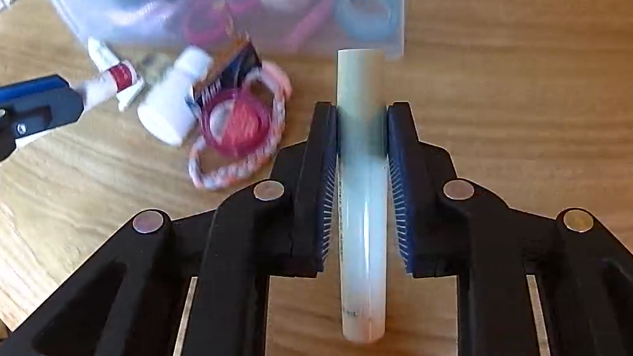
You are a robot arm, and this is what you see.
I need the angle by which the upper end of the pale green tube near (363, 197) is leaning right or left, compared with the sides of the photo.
1° left
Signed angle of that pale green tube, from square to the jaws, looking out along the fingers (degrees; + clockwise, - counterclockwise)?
-1
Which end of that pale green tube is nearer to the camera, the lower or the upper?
upper
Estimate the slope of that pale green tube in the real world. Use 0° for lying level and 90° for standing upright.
40°
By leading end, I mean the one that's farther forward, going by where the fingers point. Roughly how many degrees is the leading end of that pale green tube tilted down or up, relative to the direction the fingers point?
67° up
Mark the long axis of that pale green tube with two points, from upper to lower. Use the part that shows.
(360, 48) and (366, 343)
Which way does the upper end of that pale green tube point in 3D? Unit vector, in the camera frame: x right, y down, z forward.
[-0.03, -0.97, -0.26]
